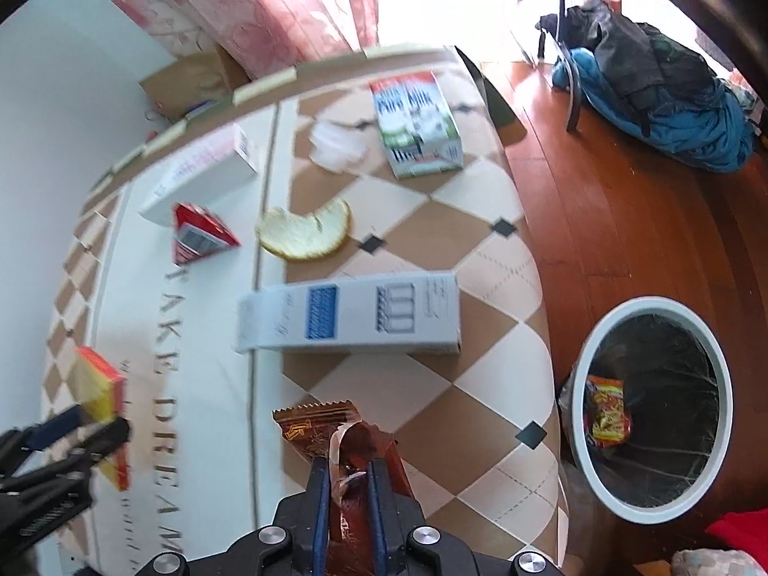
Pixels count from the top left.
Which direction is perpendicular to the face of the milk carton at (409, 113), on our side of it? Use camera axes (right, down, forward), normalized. [-0.24, -0.37, -0.90]
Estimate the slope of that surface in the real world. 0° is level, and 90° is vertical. 1 degree.
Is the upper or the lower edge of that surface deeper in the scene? Upper.
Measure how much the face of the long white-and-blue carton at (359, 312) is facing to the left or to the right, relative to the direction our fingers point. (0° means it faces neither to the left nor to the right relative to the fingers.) Left by 21 degrees.
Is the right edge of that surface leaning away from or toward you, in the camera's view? Toward.
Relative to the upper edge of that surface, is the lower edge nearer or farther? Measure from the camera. Nearer.
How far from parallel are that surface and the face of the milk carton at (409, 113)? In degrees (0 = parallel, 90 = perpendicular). 1 degree.
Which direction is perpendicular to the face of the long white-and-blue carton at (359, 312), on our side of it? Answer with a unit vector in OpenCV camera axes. [-0.24, -0.34, -0.91]
